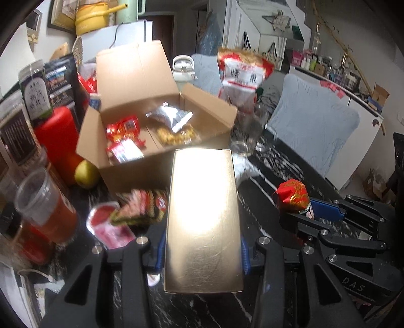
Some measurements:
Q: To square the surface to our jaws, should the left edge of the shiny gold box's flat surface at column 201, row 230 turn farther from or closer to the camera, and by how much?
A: turn it farther from the camera by 1°
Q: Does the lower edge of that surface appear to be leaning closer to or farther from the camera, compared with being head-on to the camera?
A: closer
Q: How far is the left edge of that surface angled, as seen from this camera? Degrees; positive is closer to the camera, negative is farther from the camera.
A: 2
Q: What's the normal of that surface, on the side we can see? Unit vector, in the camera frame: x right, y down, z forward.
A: x=0.04, y=-0.57, z=-0.82
